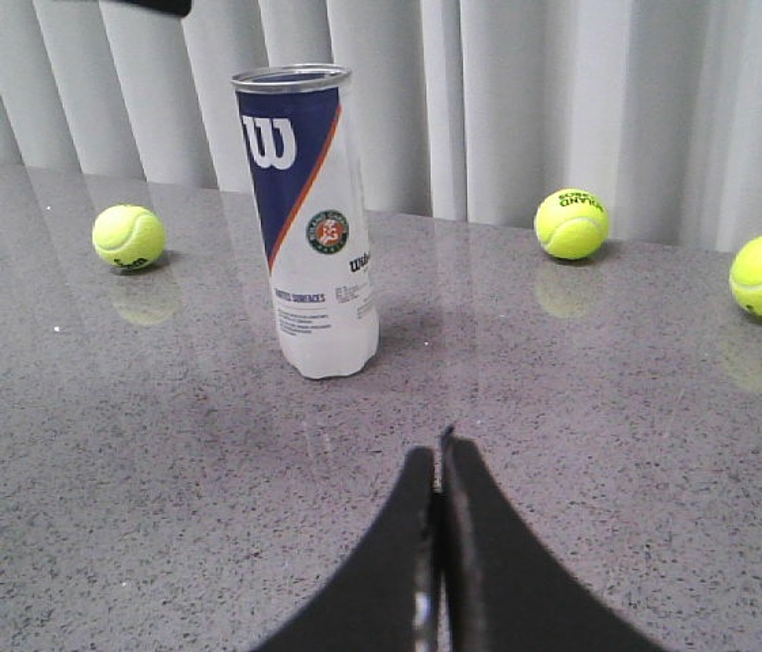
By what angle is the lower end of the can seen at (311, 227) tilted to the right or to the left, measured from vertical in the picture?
To the right by 9°.
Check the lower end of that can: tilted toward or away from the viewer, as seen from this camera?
Away from the viewer.
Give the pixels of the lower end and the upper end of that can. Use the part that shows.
(333, 376) and (286, 65)
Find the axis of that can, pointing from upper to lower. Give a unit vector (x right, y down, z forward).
(0.09, 0.85, 0.52)
